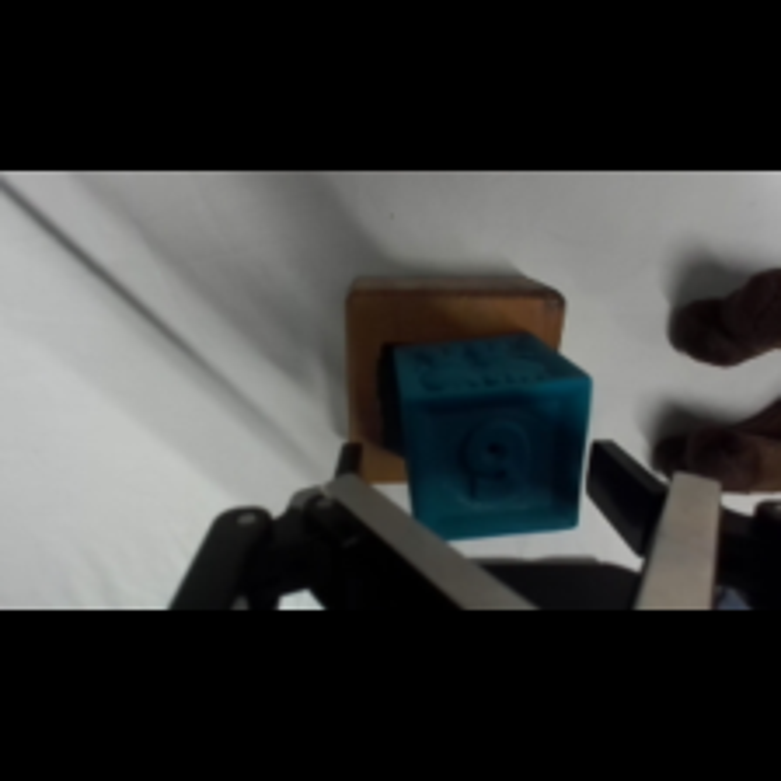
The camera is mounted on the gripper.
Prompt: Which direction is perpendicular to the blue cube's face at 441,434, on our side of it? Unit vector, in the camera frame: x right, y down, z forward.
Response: [0.20, 0.24, -0.95]

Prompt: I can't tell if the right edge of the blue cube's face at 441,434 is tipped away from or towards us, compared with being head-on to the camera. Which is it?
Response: away from us

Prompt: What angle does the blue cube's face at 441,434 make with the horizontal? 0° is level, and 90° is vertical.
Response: 12 degrees

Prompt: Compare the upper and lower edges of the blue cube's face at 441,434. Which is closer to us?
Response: the upper edge

